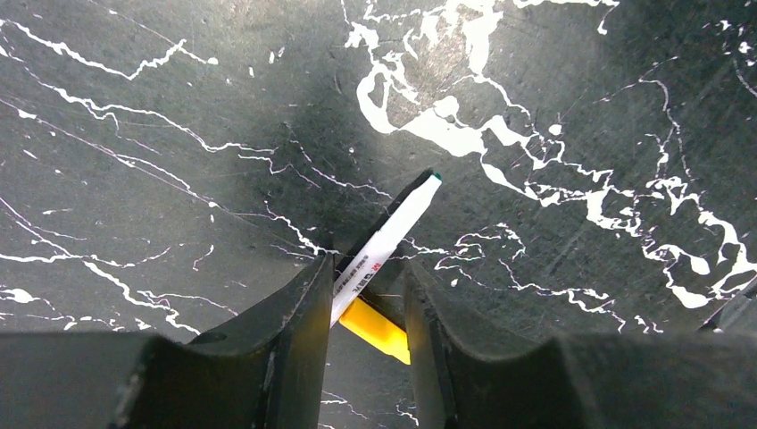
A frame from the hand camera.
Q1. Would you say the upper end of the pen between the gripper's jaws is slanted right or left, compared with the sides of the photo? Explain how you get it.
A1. Ends: upper 438,175; lower 323,318
Result: Right.

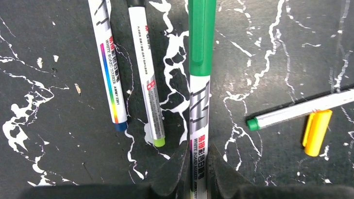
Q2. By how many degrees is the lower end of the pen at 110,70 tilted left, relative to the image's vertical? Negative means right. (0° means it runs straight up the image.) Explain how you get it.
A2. Ends: lower 122,131; upper 96,0
Result: -11

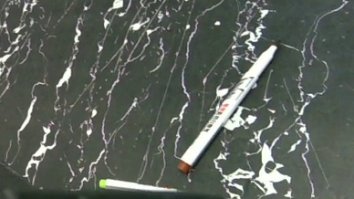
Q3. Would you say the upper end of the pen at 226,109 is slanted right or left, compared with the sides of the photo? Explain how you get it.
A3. Ends: upper 277,41; lower 180,170
Result: Right.

